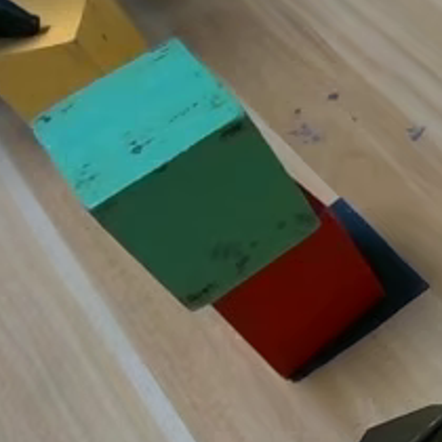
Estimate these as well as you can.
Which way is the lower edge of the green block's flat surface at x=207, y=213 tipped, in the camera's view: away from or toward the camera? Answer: away from the camera
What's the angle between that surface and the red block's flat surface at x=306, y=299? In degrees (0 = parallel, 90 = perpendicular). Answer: 5 degrees
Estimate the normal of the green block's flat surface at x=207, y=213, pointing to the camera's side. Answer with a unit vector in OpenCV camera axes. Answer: [0.37, 0.46, -0.81]
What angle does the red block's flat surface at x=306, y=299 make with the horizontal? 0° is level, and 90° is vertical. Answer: 89 degrees
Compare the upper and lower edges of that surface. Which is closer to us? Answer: the upper edge
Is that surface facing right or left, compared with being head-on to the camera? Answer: right
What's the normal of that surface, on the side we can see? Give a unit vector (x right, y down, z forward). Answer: [0.43, 0.41, -0.80]
